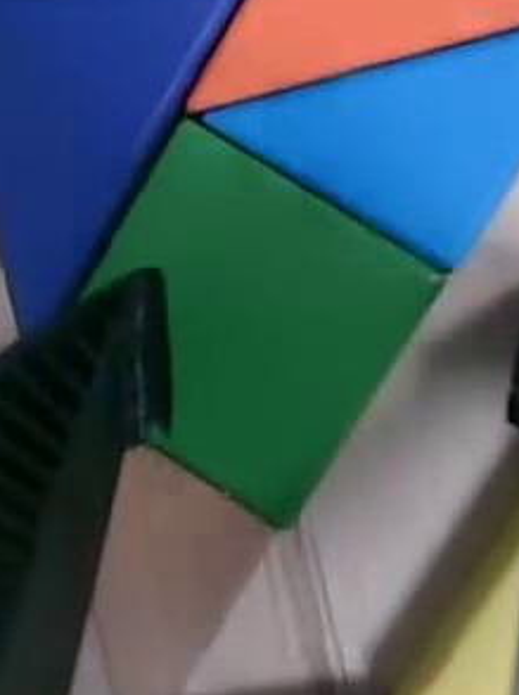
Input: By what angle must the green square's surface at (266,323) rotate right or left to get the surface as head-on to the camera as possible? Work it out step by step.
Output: Normal (right, down, forward): (-0.16, 0.18, -0.97)
Result: Turn it right by 9 degrees.
